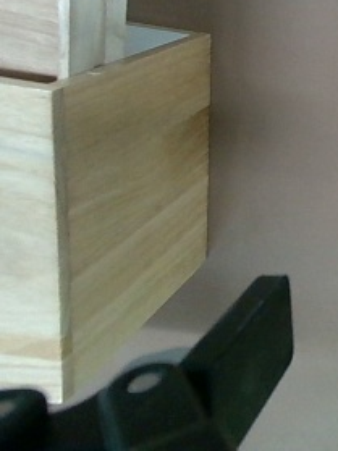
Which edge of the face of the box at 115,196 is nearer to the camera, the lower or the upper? the upper edge
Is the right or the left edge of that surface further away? the right edge
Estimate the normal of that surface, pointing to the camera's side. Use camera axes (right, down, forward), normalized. x=0.87, y=0.20, z=-0.45
